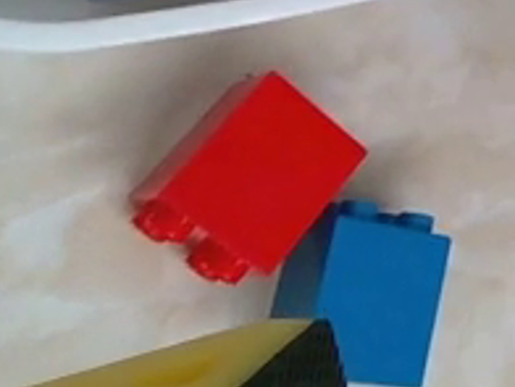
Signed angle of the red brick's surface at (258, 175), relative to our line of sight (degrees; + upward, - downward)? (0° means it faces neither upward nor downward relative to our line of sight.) 2
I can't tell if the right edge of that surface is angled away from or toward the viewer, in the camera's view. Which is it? away from the viewer
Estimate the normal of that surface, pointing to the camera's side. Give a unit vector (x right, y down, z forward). (0.27, -0.02, -0.96)
